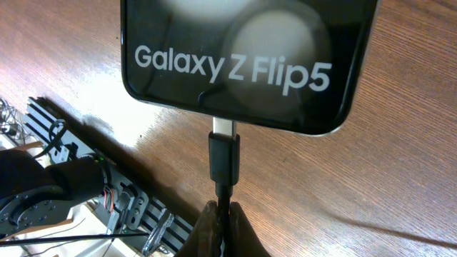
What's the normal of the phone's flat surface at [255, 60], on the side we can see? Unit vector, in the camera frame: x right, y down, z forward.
[-0.33, 0.24, -0.91]
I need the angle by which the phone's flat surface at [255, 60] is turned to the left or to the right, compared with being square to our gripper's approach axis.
to the left by 20°
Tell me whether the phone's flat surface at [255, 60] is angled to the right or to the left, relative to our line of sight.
to the left
